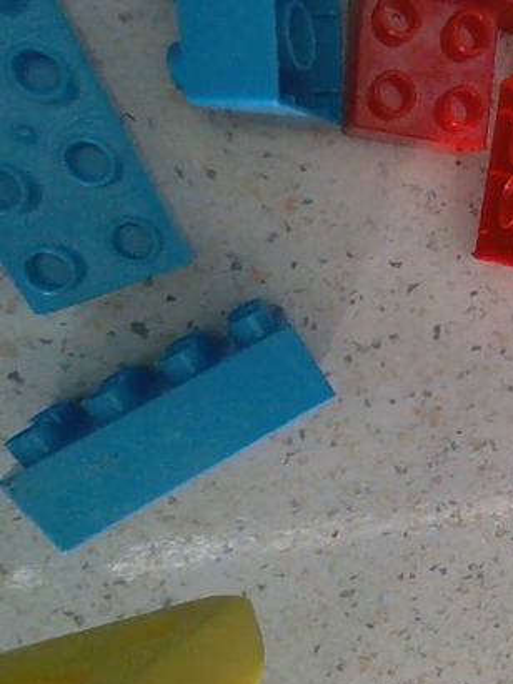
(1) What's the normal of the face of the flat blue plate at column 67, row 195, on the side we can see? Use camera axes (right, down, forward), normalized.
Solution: (0.05, 0.18, -0.98)
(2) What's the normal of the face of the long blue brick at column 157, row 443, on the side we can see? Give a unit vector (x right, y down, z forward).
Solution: (-0.01, 0.14, -0.99)
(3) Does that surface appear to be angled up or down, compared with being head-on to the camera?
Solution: down
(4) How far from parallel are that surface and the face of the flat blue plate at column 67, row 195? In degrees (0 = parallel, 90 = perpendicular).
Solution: 4°
